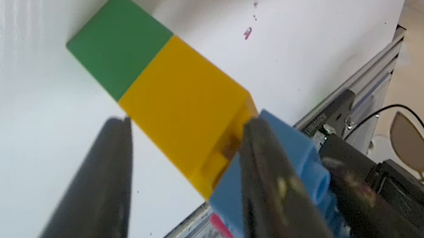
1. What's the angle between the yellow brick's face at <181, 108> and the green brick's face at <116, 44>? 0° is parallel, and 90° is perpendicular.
4°.
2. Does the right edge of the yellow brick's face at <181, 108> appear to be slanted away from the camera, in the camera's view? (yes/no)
No.
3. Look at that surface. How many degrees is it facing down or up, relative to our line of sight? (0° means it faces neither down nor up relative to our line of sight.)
Up by 18°.
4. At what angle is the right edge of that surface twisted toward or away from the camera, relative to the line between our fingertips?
Toward by 14°.
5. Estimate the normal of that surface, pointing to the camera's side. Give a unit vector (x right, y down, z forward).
x=-0.21, y=-0.27, z=-0.94
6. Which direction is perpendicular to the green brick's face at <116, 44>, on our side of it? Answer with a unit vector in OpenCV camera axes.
x=-0.26, y=-0.32, z=-0.91
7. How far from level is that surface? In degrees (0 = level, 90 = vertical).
88°.
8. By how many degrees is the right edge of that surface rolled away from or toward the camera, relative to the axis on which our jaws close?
Toward by 17°.
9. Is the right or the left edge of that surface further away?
Left.
